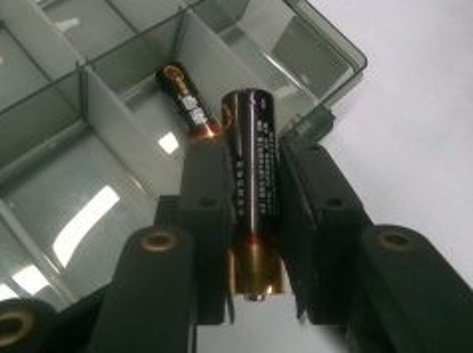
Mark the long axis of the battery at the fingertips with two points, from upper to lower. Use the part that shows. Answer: (250, 88) and (257, 300)
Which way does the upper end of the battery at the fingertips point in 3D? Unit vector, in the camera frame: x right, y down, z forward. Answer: x=-0.03, y=-1.00, z=-0.02
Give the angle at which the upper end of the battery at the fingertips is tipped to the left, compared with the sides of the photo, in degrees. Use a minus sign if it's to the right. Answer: 2
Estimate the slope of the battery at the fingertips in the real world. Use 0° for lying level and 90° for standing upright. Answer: 19°
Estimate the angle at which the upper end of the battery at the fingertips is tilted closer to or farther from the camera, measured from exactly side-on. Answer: closer by 3°
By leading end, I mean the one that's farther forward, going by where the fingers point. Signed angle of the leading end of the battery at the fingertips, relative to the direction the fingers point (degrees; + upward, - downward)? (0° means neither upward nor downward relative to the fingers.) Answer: 69
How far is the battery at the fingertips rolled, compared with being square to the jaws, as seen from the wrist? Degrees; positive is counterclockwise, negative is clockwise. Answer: 2
